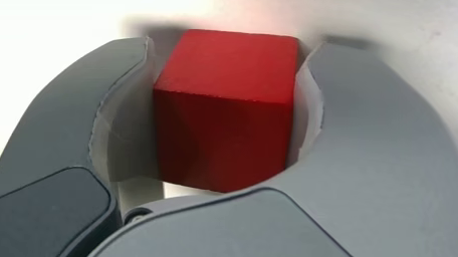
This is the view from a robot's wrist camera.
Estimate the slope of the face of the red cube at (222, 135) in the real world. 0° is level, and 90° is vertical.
6°
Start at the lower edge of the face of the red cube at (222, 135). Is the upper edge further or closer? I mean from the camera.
closer
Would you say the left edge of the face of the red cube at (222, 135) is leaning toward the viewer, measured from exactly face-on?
no
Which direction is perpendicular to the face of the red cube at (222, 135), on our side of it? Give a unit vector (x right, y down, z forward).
x=-0.14, y=0.55, z=-0.82
